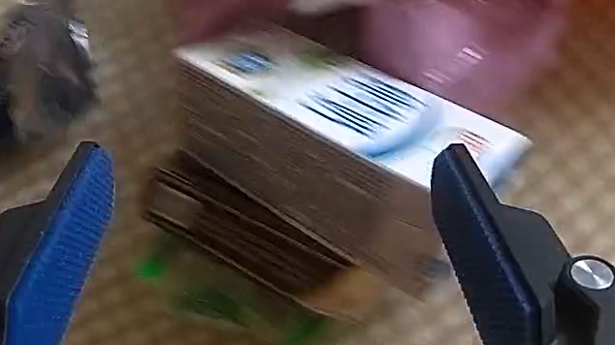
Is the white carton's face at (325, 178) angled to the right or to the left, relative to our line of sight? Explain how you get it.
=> Normal (right, down, forward): x=-0.60, y=0.41, z=-0.68
Result: Left.
